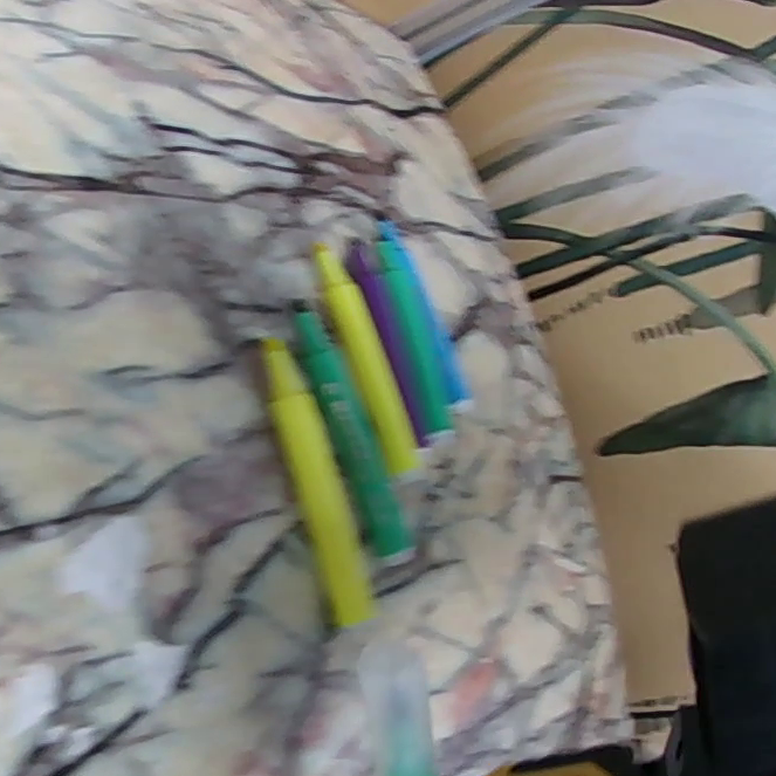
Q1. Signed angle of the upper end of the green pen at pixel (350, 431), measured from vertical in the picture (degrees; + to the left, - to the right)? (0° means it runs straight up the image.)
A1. 21

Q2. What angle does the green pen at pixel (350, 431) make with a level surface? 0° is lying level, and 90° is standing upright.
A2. 1 deg

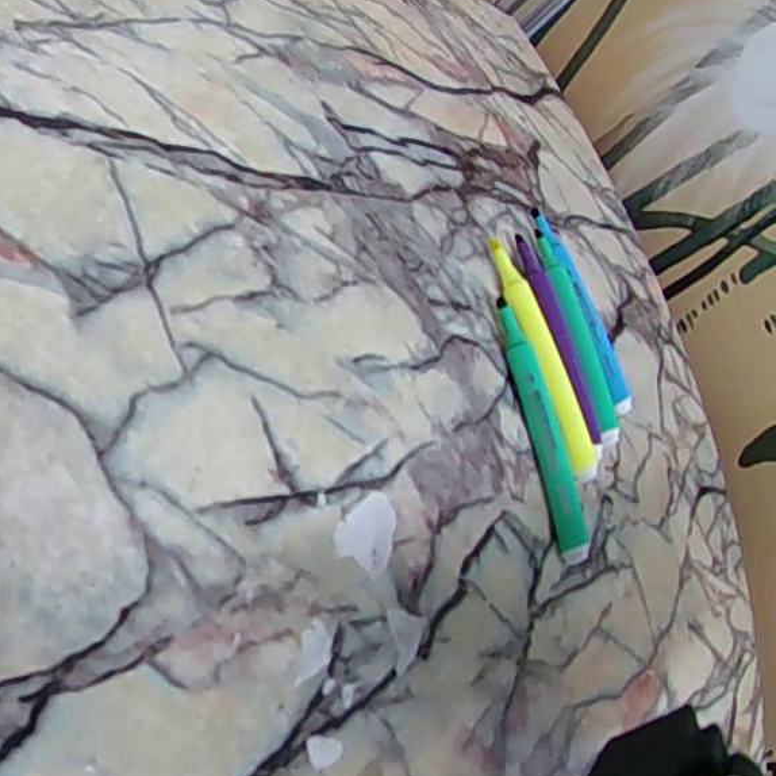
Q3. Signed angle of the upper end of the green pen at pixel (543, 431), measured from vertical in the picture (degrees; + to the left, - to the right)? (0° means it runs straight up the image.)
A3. 17

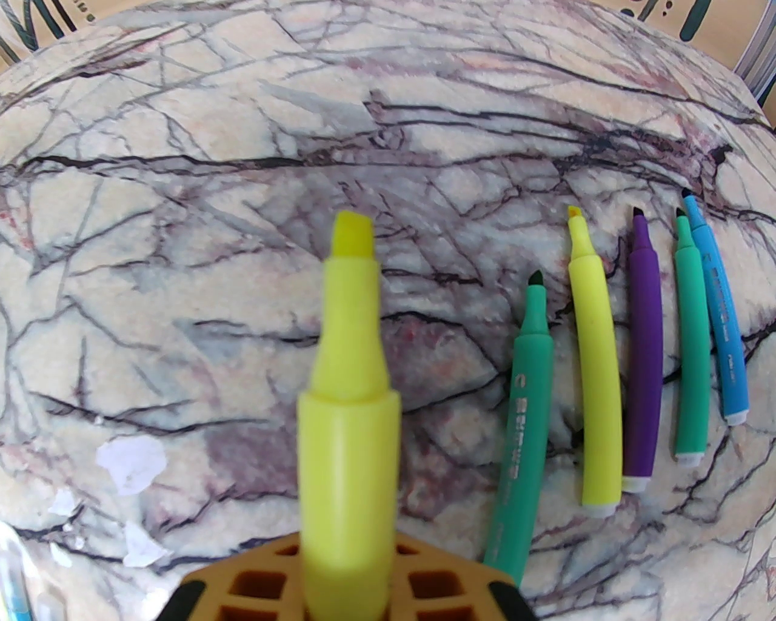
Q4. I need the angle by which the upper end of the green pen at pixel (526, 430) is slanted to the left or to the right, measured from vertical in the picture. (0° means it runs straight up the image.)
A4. to the right by 6 deg

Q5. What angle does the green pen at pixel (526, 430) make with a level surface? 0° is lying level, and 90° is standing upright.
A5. 0 deg

